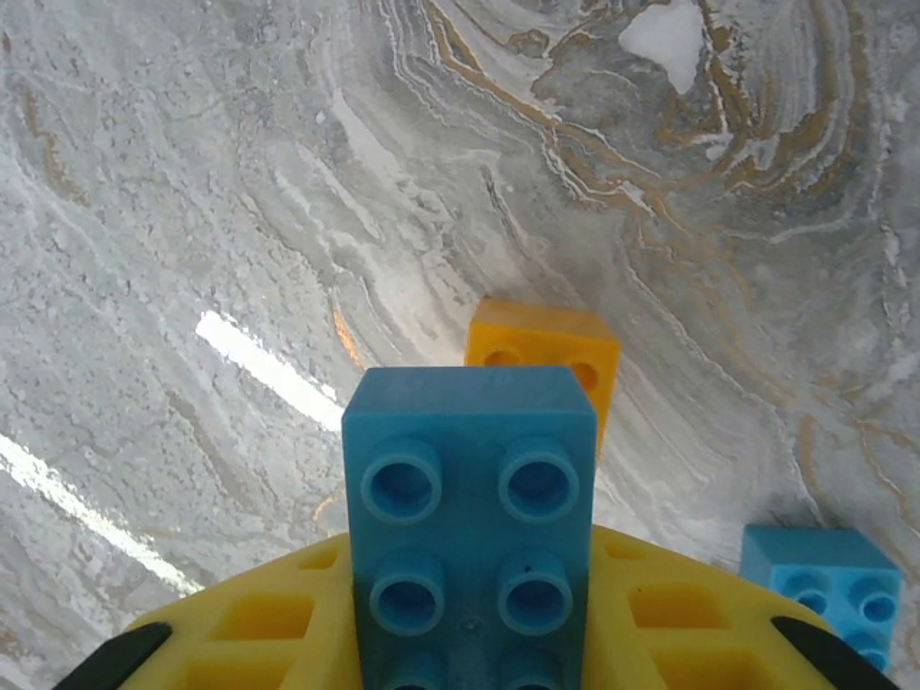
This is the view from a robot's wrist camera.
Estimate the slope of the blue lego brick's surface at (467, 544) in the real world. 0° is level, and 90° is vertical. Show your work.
Normal (right, down, forward): (-0.02, 0.16, -0.99)
Up: (-0.10, 0.21, -0.97)
Result: 5 deg

